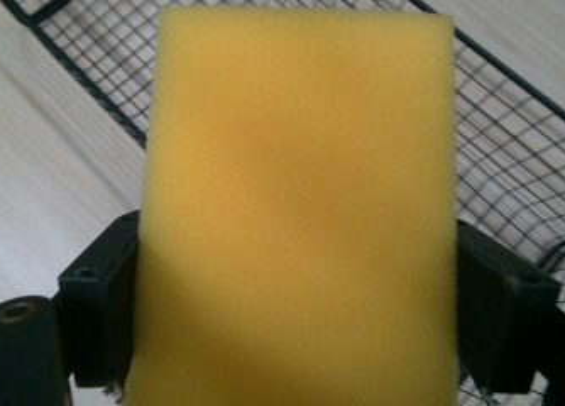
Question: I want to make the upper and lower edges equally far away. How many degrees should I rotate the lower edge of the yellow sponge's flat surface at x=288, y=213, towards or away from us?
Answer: turn it away from us by 1°

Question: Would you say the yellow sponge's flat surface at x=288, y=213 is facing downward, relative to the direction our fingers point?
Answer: no

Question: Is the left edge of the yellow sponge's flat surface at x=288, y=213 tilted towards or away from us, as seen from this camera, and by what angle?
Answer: towards by 5°

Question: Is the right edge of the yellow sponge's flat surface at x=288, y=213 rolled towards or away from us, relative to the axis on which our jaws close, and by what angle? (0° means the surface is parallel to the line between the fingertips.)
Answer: towards by 2°

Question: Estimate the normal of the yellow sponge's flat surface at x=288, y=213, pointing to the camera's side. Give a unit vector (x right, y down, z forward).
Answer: x=0.07, y=-0.04, z=-1.00

